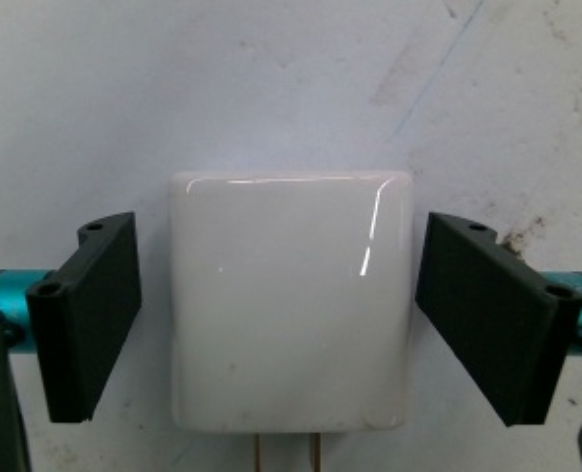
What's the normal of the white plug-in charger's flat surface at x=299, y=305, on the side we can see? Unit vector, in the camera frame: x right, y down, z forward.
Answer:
x=0.12, y=0.01, z=-0.99
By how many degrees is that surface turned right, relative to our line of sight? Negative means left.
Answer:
8
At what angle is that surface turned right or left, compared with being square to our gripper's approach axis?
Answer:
0°
